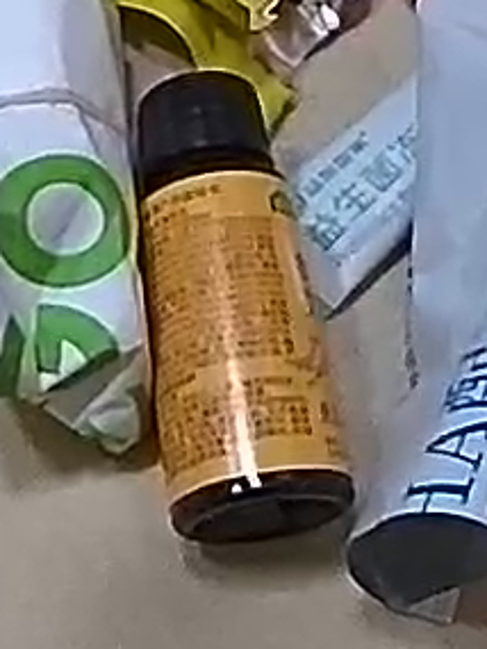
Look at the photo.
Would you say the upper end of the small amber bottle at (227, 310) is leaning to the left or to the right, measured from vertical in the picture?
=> To the left
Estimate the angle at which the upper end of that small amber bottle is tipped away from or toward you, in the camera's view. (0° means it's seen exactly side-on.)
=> 26 deg away from me
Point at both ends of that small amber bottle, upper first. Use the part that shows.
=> (189, 72) and (265, 545)
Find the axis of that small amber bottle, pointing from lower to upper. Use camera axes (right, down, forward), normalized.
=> (-0.15, -0.90, 0.41)
